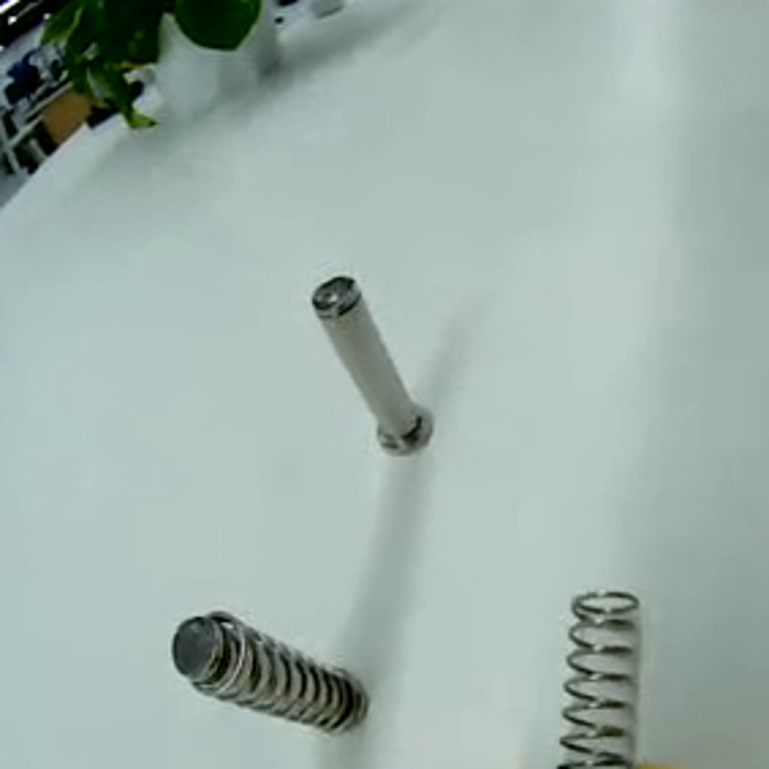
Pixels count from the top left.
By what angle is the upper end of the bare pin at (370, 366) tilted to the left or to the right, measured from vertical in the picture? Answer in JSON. {"direction": "left", "degrees": 27}
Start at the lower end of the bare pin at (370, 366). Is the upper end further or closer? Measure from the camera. closer
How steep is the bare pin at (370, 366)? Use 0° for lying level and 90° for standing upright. 89°
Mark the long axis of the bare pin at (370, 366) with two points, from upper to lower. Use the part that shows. (327, 279) and (416, 451)
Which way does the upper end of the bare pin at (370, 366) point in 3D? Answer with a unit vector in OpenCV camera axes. [-0.32, -0.61, -0.73]
